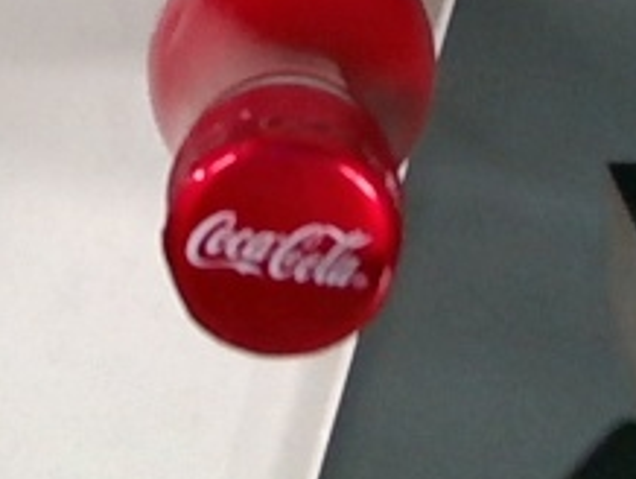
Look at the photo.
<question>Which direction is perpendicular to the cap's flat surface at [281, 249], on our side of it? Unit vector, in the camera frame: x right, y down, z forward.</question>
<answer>(0.01, 0.56, -0.83)</answer>
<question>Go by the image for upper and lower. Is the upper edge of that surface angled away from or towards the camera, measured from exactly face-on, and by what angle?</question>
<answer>towards the camera by 35°</answer>
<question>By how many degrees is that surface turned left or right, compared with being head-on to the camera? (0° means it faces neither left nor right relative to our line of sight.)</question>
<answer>left by 1°</answer>
